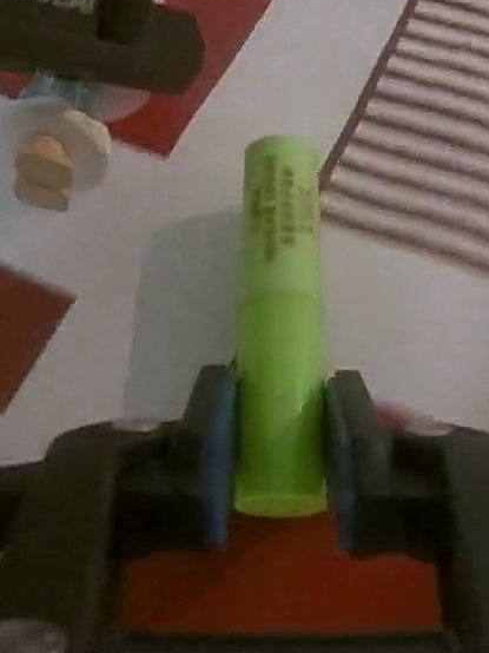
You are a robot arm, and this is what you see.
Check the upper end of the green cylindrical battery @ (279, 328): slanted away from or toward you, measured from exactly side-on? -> Away from me.
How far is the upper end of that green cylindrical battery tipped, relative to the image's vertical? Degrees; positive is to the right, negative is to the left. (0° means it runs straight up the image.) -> 1
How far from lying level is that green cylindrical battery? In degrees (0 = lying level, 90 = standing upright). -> 3 deg.
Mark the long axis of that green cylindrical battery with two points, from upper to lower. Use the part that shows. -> (284, 136) and (274, 519)
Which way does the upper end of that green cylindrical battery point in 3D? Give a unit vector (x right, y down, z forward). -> (0.04, -0.88, 0.47)
